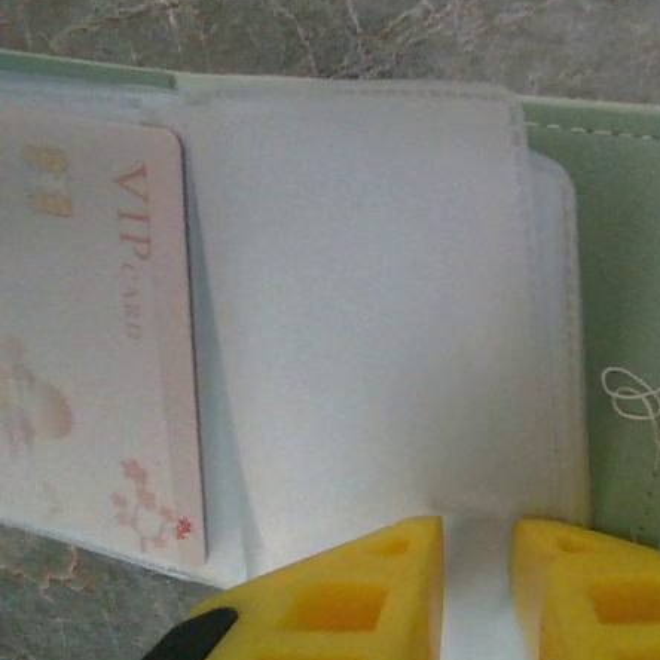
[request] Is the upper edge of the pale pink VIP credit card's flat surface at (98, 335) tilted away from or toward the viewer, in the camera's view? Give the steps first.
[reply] Normal (right, down, forward): [-0.53, 0.26, -0.81]
Result: Toward the viewer.
